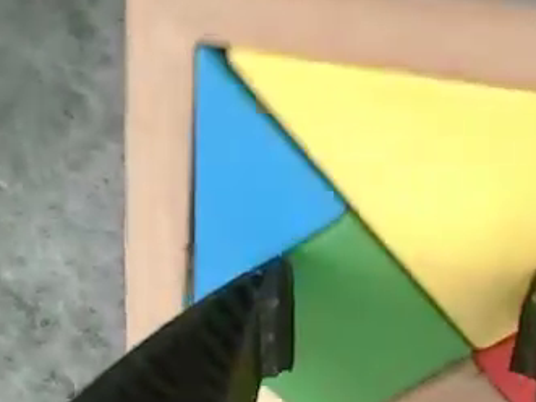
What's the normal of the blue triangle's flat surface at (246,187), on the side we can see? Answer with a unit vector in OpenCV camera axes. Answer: (-0.16, 0.53, -0.83)
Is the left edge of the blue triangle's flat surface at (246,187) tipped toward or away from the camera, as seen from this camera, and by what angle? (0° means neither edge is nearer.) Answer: 12 deg away from the camera
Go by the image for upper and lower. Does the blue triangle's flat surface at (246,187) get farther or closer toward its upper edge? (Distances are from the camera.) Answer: closer
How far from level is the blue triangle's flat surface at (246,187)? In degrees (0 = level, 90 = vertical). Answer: 5 deg
